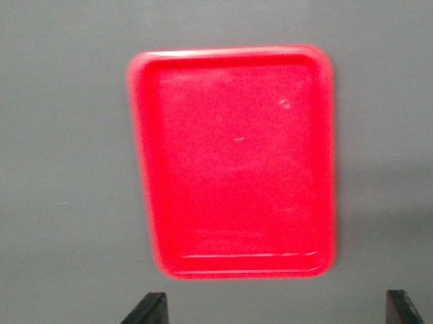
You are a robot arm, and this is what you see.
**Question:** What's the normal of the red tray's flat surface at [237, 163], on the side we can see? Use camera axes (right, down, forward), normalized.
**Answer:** [-0.24, 0.24, -0.94]

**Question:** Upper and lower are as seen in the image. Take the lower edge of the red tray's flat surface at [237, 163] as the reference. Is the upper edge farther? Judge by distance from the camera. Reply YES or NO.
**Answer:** NO

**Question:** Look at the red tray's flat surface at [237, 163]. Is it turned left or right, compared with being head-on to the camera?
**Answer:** left

